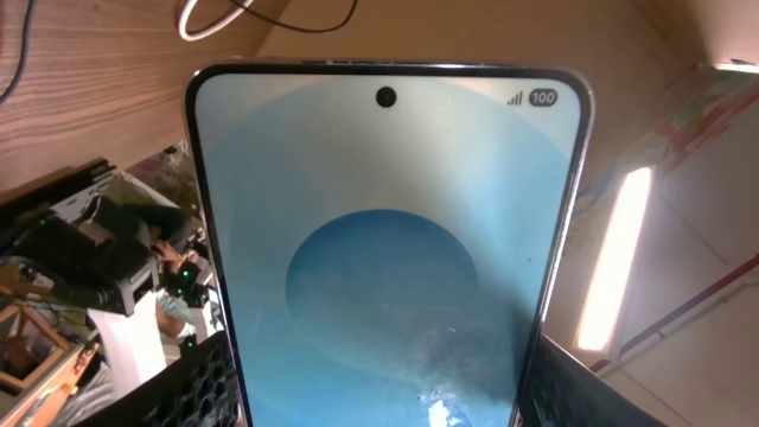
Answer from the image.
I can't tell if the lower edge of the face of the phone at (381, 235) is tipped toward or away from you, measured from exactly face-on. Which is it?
Away from me
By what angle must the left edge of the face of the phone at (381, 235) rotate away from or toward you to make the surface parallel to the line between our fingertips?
Turn it 2° toward me
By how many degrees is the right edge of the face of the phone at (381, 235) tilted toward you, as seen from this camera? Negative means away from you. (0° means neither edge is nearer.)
2
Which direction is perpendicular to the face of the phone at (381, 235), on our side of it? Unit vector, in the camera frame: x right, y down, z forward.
x=-0.04, y=0.35, z=-0.93
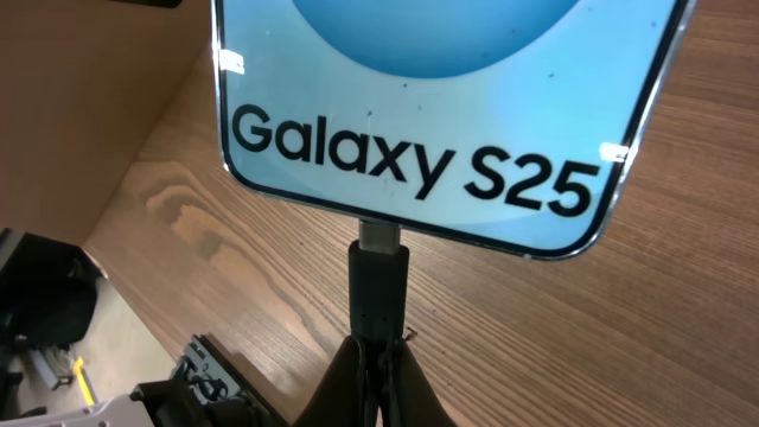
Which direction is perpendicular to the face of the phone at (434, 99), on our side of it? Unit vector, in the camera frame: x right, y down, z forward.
x=-0.24, y=0.35, z=-0.90
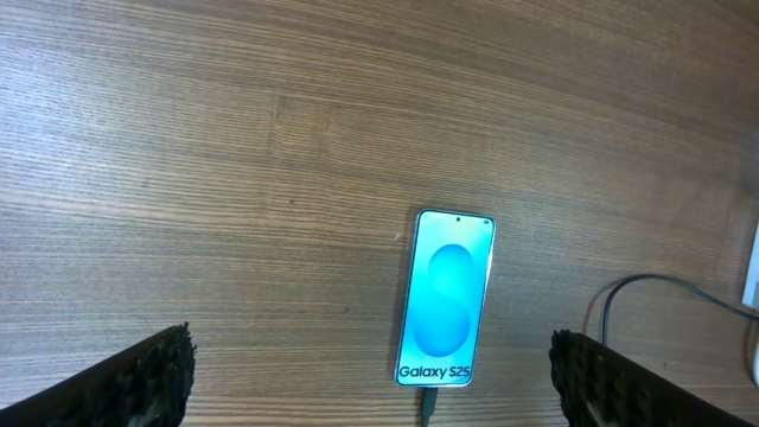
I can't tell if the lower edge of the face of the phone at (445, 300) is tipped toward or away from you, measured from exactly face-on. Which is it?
Away from me
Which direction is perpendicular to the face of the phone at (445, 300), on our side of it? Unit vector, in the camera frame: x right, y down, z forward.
x=0.25, y=0.08, z=-0.96
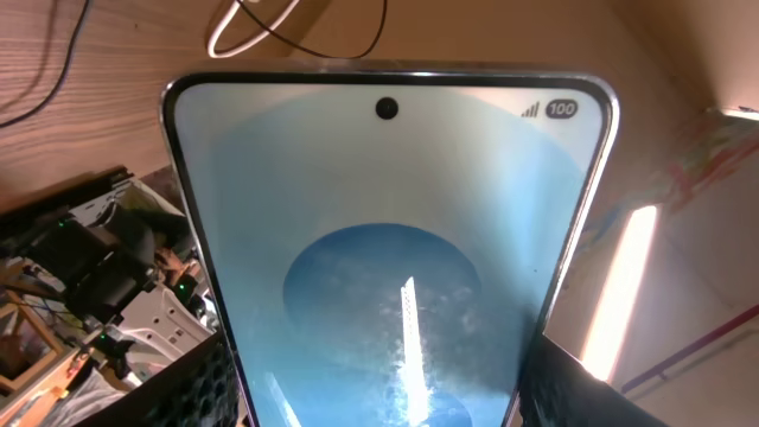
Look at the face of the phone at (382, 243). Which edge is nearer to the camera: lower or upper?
The upper edge
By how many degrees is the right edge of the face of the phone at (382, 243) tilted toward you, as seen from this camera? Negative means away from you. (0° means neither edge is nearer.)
2
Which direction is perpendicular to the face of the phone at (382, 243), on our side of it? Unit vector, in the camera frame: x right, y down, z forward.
x=-0.03, y=0.46, z=-0.89
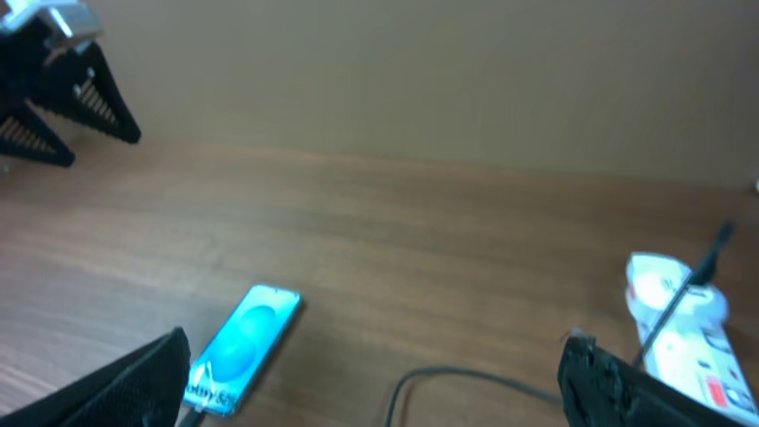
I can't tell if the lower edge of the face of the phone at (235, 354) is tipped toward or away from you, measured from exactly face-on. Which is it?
Toward me
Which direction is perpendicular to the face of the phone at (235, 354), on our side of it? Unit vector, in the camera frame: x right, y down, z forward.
x=-0.11, y=-0.81, z=-0.58
